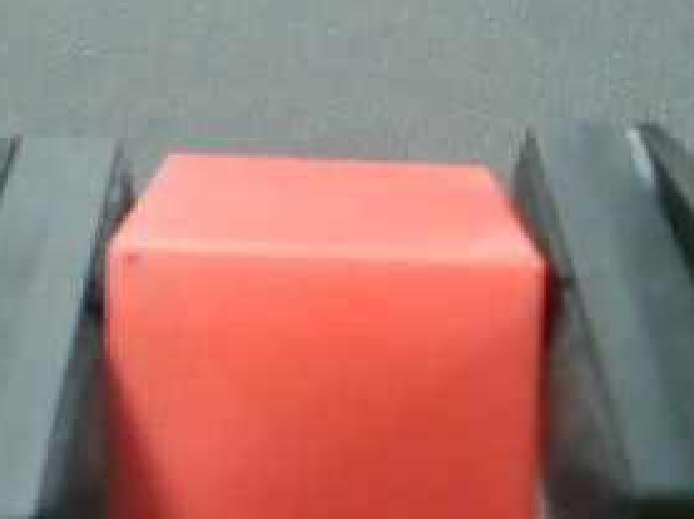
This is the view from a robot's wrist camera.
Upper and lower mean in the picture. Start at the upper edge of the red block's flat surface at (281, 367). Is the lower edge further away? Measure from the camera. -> Yes
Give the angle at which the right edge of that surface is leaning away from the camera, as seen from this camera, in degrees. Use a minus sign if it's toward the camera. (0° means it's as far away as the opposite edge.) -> 0
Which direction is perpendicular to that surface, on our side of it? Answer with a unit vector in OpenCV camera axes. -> x=0.05, y=0.31, z=-0.95
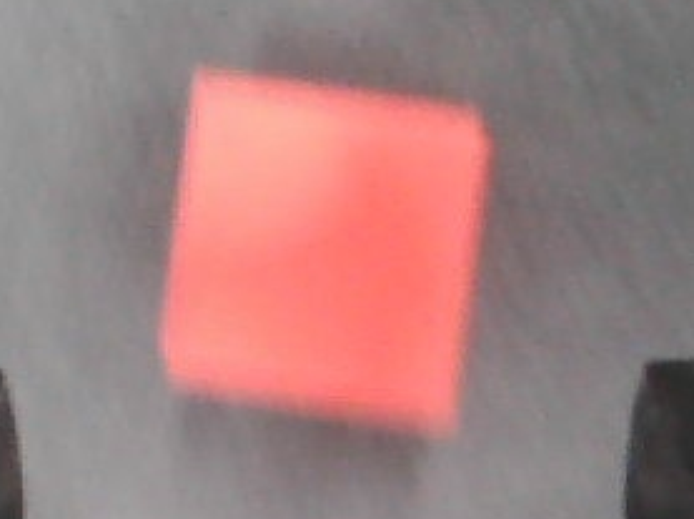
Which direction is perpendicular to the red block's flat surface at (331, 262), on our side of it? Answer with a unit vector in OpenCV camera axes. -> x=-0.09, y=0.07, z=-0.99
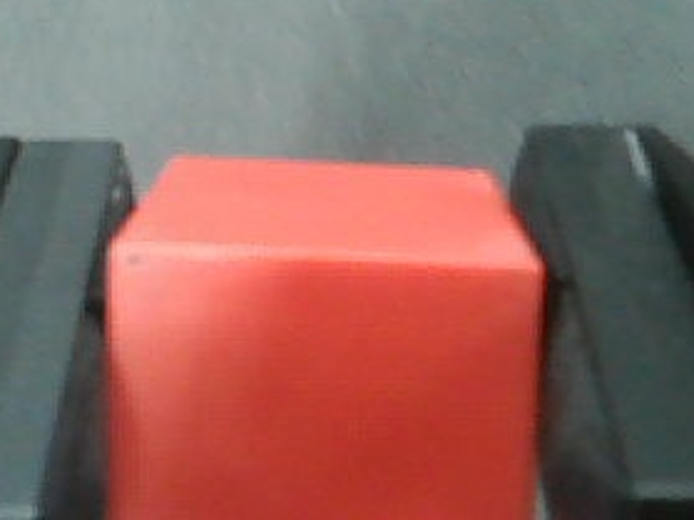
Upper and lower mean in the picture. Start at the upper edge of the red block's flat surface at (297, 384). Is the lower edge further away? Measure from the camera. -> Yes
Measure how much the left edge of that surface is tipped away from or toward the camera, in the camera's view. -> 4 deg toward the camera
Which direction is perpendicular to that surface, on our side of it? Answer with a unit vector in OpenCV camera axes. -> x=0.10, y=0.43, z=-0.90
